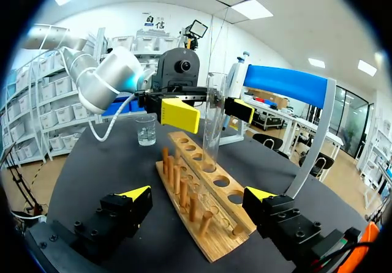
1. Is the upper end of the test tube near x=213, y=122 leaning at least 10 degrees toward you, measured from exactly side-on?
Yep.
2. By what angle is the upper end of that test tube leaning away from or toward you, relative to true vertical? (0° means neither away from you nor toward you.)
1 degree toward.
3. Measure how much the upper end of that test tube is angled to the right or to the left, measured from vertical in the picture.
6 degrees right.
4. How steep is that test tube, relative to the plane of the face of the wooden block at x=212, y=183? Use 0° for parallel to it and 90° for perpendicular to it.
89 degrees.
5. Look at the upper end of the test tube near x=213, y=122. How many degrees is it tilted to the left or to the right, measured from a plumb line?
1 degree left.
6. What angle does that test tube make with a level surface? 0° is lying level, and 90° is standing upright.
88 degrees.
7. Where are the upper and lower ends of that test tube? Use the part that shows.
x=218, y=72 and x=207, y=172
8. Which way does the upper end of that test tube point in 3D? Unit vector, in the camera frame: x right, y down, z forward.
[0.04, -0.90, -0.44]
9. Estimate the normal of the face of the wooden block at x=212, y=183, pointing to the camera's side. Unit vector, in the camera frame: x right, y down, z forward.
[0.05, -0.90, -0.43]
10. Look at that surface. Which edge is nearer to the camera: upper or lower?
Lower.
